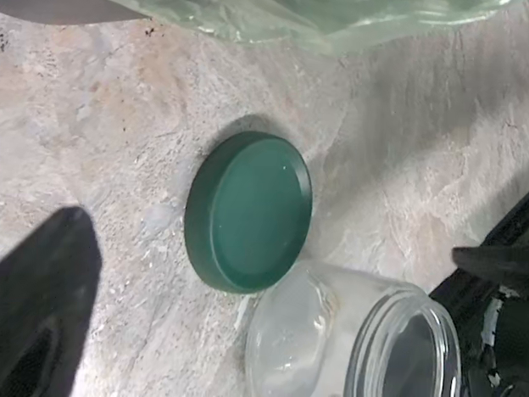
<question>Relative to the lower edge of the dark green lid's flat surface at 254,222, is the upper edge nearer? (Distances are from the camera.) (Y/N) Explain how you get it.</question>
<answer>Normal (right, down, forward): x=0.61, y=0.12, z=-0.78
Result: Y</answer>
